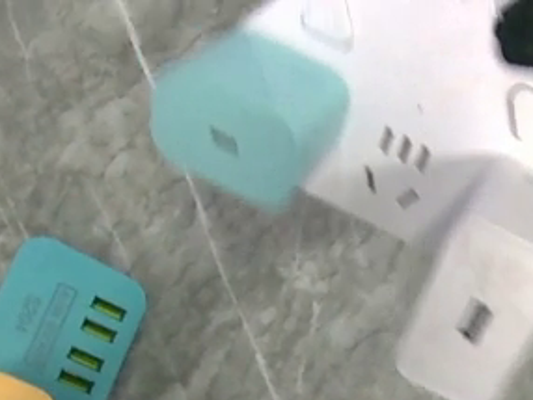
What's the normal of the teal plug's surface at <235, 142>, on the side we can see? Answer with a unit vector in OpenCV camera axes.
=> (-0.44, 0.35, -0.83)
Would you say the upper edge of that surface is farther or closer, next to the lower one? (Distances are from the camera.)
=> closer
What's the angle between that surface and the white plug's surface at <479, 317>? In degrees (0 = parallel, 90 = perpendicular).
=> 12 deg
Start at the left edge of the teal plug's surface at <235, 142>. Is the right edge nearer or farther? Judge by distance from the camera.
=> nearer
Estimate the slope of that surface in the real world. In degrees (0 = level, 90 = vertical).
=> 62 deg
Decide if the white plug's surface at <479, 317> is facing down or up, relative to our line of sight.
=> down
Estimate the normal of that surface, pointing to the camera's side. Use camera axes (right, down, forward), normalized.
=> (-0.42, 0.15, -0.90)
